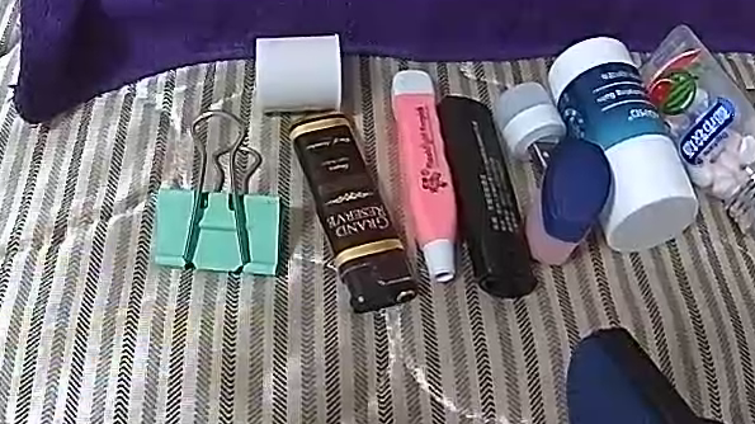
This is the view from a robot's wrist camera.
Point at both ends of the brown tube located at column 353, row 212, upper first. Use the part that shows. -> column 316, row 117 and column 390, row 308
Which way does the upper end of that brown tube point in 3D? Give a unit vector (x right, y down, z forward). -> (-0.33, -0.80, 0.50)
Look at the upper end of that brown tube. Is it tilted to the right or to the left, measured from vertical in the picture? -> To the left
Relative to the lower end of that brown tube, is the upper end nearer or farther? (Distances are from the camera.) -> Farther
